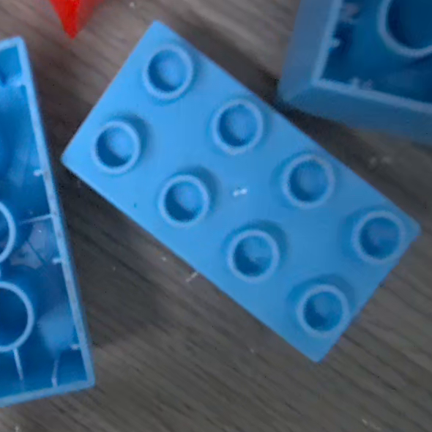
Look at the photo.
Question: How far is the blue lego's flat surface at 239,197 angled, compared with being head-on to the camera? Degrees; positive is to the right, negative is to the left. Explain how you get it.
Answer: Normal (right, down, forward): x=0.23, y=0.01, z=-0.97
Result: 15

